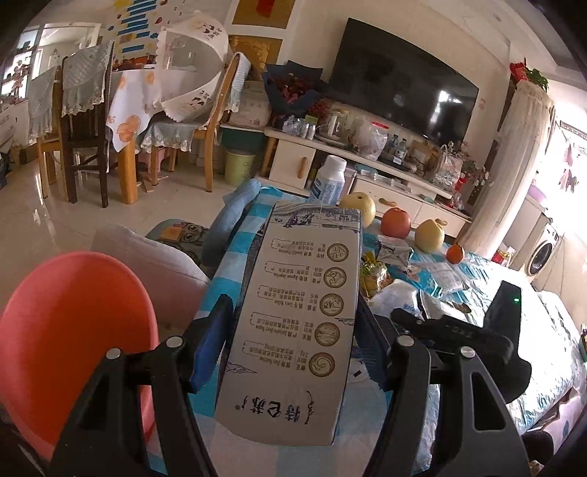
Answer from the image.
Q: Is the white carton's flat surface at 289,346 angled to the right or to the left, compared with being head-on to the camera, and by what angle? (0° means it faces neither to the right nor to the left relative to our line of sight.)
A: 7 degrees left
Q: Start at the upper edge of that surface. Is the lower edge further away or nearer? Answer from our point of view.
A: Nearer
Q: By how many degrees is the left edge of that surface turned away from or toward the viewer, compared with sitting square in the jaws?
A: 8 degrees away
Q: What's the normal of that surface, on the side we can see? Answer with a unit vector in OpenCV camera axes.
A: x=-0.11, y=-0.59, z=-0.80
